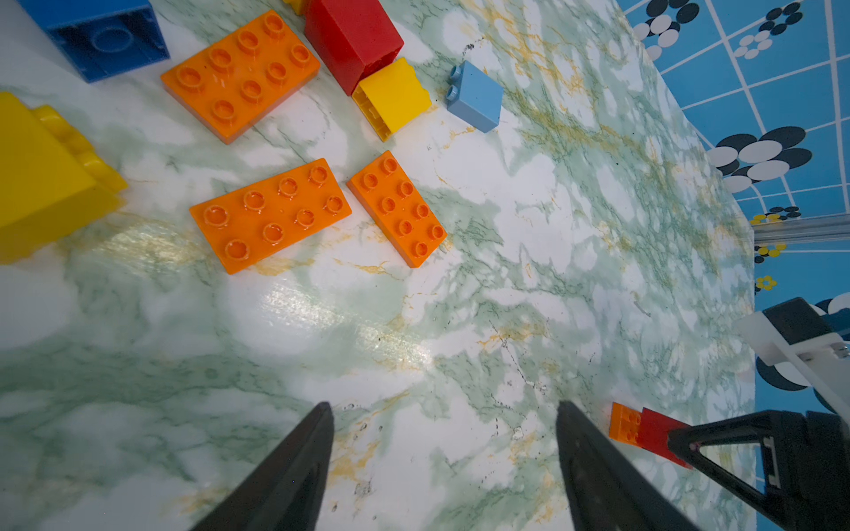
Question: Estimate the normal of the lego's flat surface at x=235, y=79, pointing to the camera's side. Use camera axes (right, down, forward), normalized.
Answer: x=0.53, y=-0.03, z=-0.85

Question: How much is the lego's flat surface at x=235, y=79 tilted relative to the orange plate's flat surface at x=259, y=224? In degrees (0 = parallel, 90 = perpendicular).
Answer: 1 degree

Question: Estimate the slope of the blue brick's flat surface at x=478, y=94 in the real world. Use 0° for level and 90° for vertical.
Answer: 1 degree

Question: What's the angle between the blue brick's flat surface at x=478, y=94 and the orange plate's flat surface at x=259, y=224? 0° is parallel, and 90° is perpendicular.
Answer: 1 degree

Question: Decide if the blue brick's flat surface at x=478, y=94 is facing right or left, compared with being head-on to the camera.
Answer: right

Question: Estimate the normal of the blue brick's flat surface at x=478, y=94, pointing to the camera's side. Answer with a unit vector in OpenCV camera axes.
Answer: x=0.50, y=-0.05, z=-0.87

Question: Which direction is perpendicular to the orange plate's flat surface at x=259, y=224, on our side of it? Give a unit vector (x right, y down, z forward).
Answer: x=0.52, y=-0.05, z=-0.85

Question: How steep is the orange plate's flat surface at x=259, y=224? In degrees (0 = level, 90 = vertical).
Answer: 1 degree

